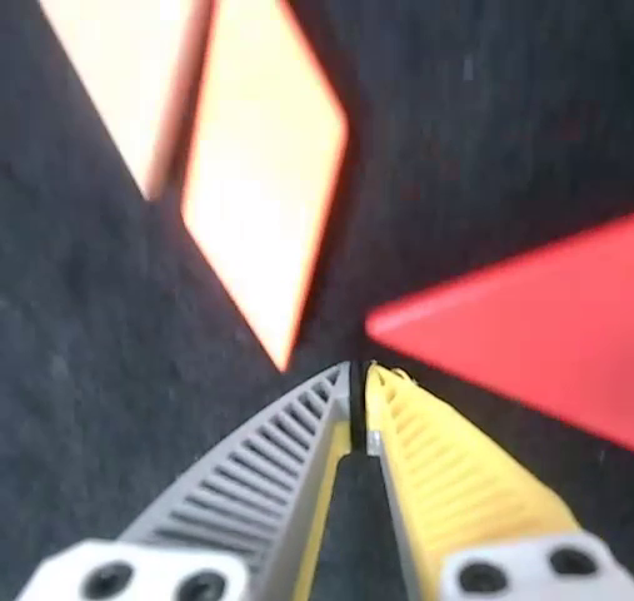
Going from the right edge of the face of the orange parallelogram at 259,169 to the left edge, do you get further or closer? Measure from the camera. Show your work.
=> Normal (right, down, forward): x=-0.17, y=0.31, z=-0.94
Result: Further
